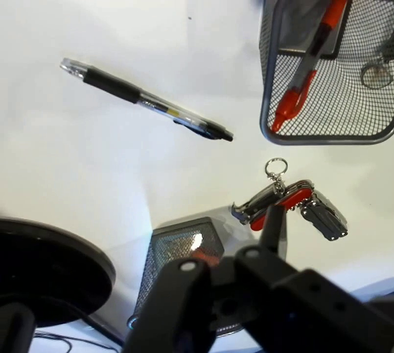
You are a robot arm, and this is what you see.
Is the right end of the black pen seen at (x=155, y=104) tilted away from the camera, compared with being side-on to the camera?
Yes
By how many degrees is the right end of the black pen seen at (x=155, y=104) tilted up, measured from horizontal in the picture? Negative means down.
-25
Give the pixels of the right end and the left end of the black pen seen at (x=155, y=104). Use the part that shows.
(x=232, y=139) and (x=61, y=61)
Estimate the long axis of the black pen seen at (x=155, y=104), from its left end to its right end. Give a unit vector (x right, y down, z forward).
x=0.87, y=0.33, z=0.36
